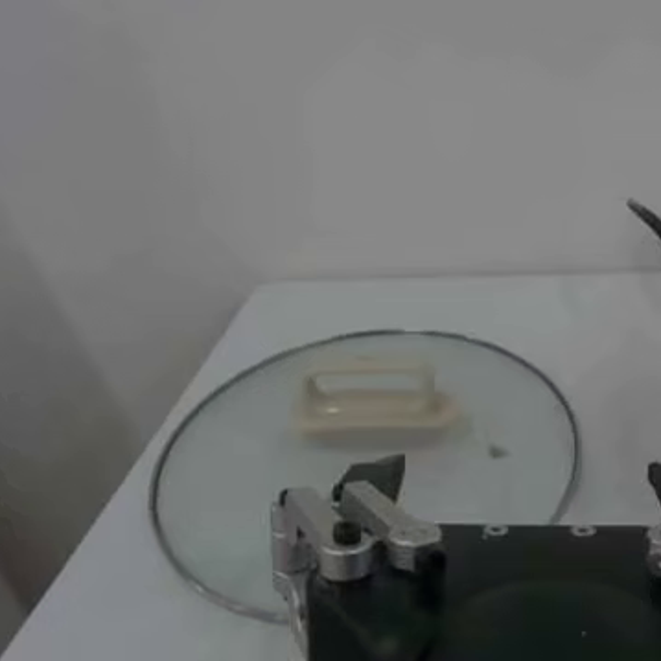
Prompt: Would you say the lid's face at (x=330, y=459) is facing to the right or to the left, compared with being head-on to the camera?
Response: Left.

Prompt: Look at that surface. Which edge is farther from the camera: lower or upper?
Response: Upper.

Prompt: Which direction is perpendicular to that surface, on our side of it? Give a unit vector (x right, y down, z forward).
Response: (-0.13, -0.85, -0.51)

